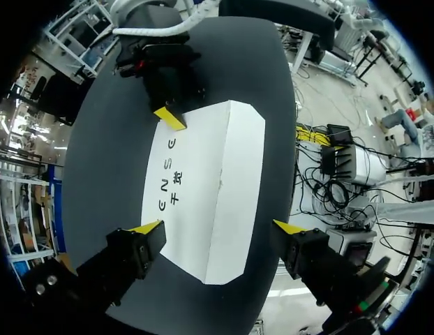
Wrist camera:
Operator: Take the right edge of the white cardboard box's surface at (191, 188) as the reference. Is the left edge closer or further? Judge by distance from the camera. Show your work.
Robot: Normal (right, down, forward): x=-0.56, y=-0.20, z=-0.80
Result: Further.
